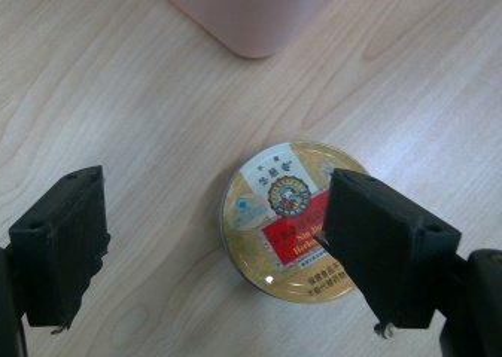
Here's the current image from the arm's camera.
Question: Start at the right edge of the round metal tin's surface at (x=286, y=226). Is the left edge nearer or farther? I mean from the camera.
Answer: nearer

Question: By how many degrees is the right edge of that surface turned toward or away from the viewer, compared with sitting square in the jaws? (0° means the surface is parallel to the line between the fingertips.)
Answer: 4° toward

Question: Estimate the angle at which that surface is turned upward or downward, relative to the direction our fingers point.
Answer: 26° up

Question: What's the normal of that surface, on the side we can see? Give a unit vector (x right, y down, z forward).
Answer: [0.12, -0.15, -0.98]

